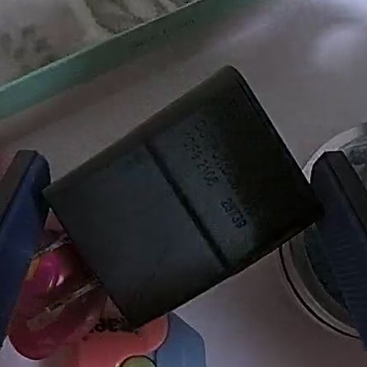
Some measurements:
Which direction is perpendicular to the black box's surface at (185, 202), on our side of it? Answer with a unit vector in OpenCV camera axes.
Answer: x=0.10, y=0.06, z=-0.99
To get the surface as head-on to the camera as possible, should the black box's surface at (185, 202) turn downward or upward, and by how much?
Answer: turn it 6 deg upward
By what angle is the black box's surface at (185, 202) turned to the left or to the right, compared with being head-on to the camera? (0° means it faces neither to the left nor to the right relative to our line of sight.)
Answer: 6 deg to the right
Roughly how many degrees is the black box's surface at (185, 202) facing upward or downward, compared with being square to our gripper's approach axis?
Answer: 29 deg upward
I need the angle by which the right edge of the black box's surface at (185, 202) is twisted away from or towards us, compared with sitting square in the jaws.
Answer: 4 deg away from us
